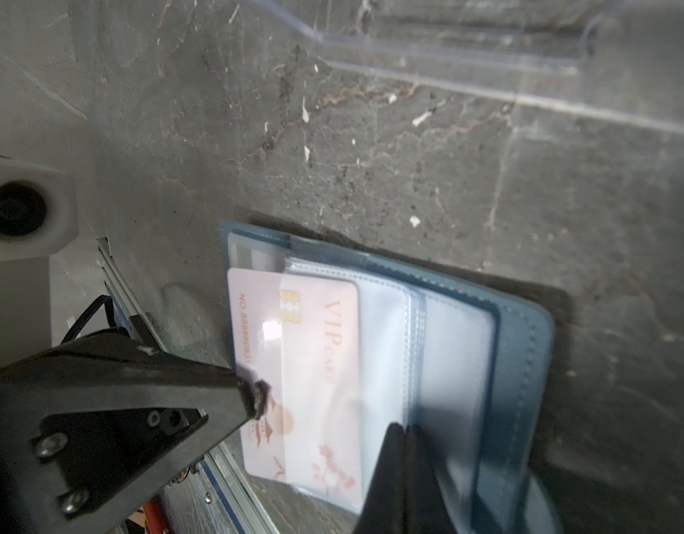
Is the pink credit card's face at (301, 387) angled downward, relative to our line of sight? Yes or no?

Yes

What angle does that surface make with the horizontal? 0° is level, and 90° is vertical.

16°

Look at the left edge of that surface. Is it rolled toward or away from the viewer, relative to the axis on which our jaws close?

Away from the viewer

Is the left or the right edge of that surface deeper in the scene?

The left edge

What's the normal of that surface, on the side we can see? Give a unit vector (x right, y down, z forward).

[-0.56, 0.21, -0.80]

